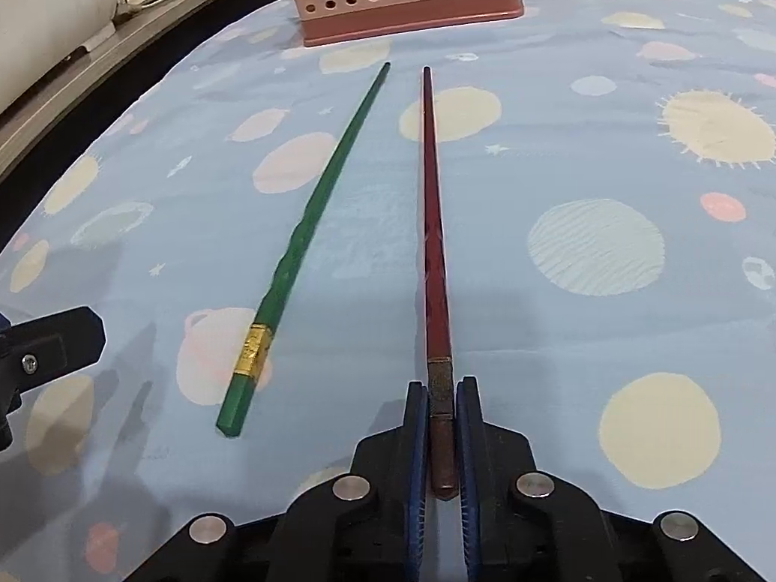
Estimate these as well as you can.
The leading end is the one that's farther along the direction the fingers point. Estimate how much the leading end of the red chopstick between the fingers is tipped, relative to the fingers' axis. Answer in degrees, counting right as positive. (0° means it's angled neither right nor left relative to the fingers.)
-3
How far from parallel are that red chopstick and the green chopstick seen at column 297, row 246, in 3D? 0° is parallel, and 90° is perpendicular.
11°
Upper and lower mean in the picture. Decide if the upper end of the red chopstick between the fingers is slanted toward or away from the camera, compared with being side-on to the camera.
away
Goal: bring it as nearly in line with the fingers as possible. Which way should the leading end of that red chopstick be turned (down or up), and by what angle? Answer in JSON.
{"turn": "down", "degrees": 34}
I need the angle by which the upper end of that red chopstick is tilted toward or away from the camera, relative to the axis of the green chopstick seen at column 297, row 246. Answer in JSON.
{"direction": "away", "degrees": 4}
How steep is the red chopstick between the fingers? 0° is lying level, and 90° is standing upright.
2°
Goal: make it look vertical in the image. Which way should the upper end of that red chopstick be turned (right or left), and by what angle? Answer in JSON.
{"turn": "right", "degrees": 3}
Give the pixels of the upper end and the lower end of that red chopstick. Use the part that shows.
column 426, row 67 and column 446, row 499
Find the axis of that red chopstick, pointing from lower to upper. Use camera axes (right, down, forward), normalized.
[0.03, -0.76, 0.65]
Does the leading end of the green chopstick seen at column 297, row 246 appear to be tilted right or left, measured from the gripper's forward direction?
right
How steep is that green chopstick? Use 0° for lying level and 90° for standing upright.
0°
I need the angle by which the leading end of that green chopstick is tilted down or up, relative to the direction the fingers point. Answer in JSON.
{"direction": "up", "degrees": 37}
